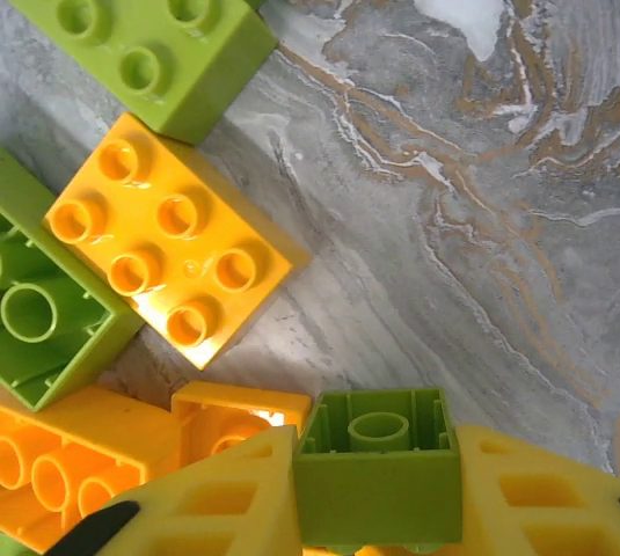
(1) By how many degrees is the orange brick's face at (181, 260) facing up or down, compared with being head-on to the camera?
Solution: 5 degrees down
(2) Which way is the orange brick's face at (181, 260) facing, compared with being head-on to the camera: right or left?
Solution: Left
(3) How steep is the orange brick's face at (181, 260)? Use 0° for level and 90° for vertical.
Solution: 1 degree
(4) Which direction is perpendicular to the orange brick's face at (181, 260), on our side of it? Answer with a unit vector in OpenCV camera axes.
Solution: (-0.20, 0.12, -0.97)
